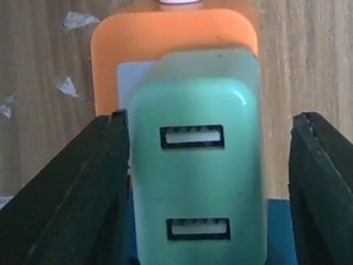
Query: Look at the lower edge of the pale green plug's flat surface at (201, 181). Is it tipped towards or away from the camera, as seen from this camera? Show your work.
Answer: Normal (right, down, forward): (-0.16, 0.34, -0.93)
Result: Away
